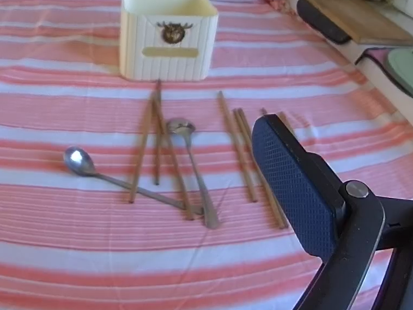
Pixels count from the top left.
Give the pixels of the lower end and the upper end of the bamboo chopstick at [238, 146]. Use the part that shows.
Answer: [255, 202] and [219, 91]
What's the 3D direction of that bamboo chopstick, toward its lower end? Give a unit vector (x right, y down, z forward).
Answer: x=0.16, y=0.70, z=-0.69
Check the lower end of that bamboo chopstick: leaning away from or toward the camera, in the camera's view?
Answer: toward
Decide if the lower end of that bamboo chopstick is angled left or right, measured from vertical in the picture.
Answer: right
